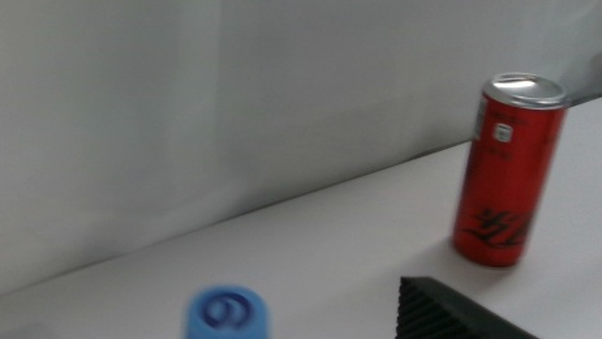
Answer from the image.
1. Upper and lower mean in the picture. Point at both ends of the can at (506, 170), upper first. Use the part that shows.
(530, 74) and (482, 264)
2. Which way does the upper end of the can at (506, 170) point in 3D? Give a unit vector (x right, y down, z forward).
[0.07, -0.85, -0.53]
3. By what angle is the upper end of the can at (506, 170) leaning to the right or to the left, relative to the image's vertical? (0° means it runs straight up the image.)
right by 14 degrees
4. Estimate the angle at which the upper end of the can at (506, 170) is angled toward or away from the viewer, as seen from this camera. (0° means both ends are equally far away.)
toward by 29 degrees
